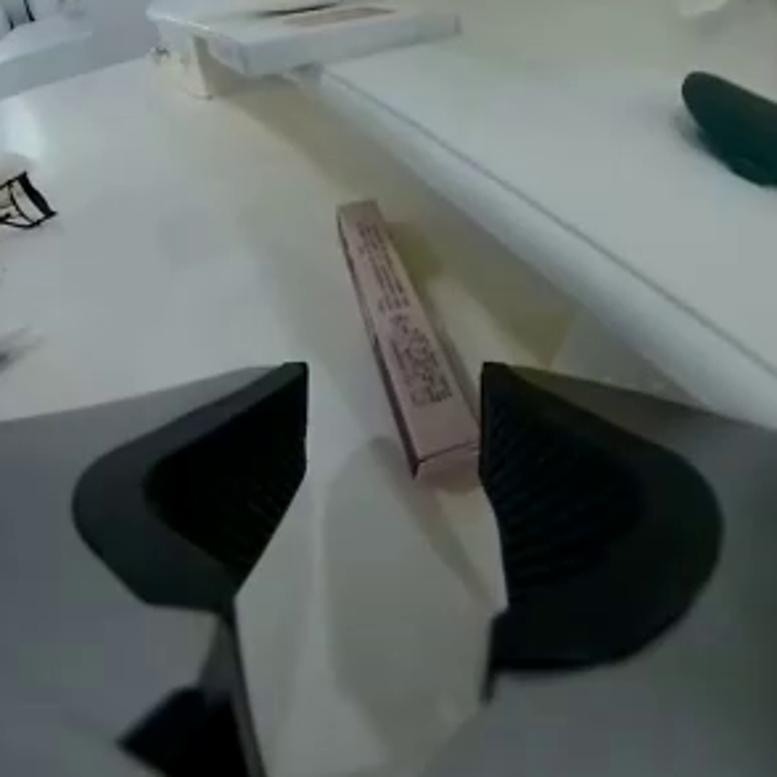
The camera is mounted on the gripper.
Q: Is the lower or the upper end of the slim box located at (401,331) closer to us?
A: lower
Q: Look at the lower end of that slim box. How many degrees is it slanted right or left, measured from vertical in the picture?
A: right by 22°
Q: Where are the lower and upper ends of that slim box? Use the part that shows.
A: (459,470) and (350,201)
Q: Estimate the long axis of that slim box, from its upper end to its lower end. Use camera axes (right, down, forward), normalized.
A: (0.29, 0.84, -0.45)
